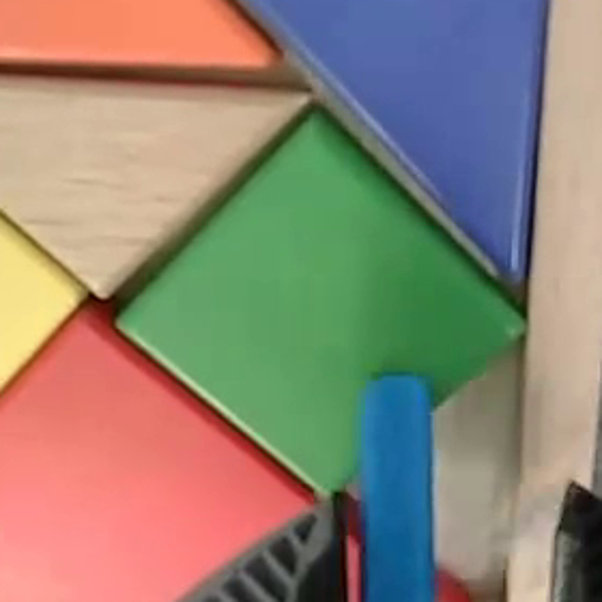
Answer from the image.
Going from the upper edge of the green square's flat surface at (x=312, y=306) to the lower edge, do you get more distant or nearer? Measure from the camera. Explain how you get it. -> Normal (right, down, forward): (-0.07, 0.31, -0.95)
Result: More distant.
